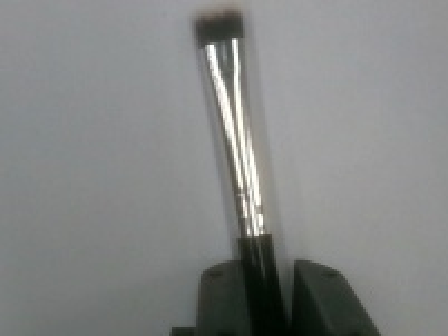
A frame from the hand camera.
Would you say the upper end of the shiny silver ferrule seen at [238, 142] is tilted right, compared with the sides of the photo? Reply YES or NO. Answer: NO
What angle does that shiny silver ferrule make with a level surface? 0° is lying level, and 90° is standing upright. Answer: 0 deg
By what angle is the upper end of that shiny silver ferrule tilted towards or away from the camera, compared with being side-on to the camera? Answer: 5 deg away from the camera
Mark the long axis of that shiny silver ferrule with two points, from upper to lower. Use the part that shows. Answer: [220, 41] and [255, 235]
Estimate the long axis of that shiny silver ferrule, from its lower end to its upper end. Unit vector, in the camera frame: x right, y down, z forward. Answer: (-0.18, -0.98, 0.05)
